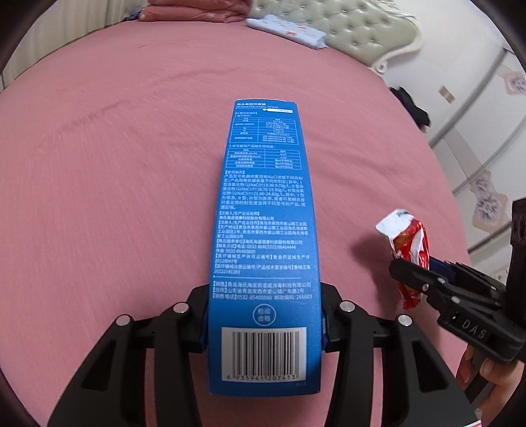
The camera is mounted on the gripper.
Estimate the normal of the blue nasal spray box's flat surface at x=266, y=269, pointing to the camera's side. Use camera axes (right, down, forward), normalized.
x=0.06, y=-0.45, z=-0.89

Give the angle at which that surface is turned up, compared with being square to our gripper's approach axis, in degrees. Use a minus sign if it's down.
41

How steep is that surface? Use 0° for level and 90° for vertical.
14°

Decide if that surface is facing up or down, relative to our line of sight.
Up

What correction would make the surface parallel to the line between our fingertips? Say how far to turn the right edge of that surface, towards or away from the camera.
Turn it 3° towards the camera

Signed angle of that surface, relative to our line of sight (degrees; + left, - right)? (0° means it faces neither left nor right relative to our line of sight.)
-4

